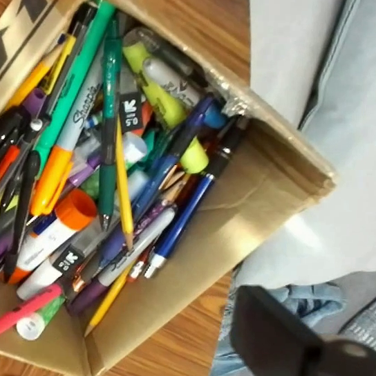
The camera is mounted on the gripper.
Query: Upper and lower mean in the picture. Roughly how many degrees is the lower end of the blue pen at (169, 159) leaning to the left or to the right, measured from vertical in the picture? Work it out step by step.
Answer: Ends: lower (131, 219); upper (210, 95)
Result: Left by 32 degrees
